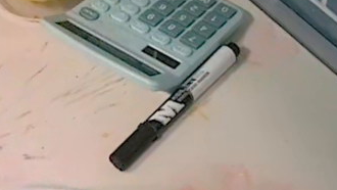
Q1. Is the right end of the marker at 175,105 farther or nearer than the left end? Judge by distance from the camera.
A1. farther

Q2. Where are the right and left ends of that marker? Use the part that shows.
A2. 236,44 and 113,166

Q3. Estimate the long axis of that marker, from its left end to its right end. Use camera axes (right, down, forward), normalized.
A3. x=0.66, y=-0.59, z=0.45

